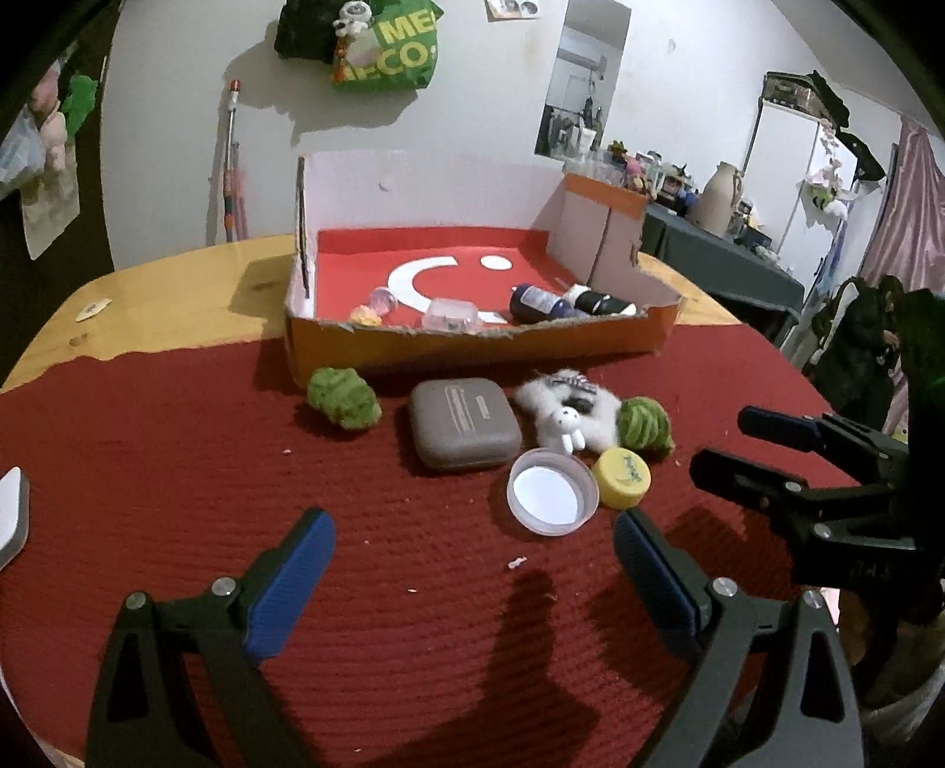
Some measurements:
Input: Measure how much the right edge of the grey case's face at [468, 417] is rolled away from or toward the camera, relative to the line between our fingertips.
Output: away by 8 degrees
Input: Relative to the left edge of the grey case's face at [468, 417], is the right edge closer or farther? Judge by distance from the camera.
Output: farther
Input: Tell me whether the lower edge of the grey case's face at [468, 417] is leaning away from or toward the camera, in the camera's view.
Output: toward
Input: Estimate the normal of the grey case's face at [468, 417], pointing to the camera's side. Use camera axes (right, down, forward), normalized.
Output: [0.15, -0.74, -0.65]
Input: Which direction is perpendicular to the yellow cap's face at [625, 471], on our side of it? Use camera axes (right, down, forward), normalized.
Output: [0.13, -0.74, -0.66]
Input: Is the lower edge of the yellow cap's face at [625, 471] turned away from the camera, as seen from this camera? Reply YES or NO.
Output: NO
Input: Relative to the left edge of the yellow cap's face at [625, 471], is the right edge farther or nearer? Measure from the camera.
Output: farther
